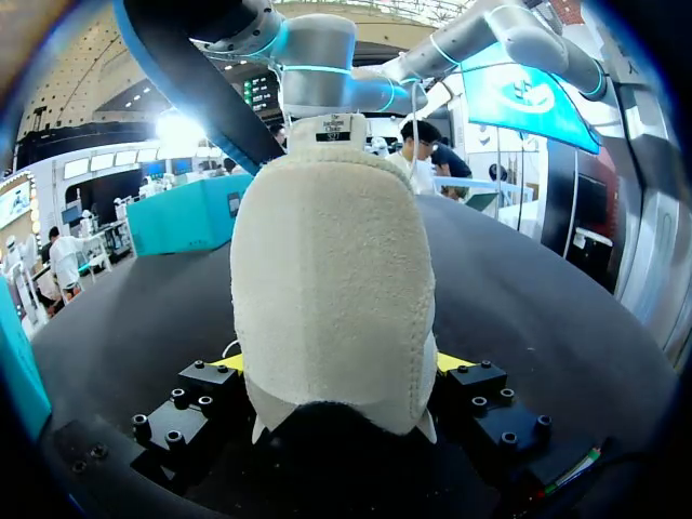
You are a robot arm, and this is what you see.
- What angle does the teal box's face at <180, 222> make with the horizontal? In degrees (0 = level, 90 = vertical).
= 89 degrees
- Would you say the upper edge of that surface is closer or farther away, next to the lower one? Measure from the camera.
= closer
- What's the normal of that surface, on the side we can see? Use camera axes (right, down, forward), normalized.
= [-0.05, 0.41, -0.91]
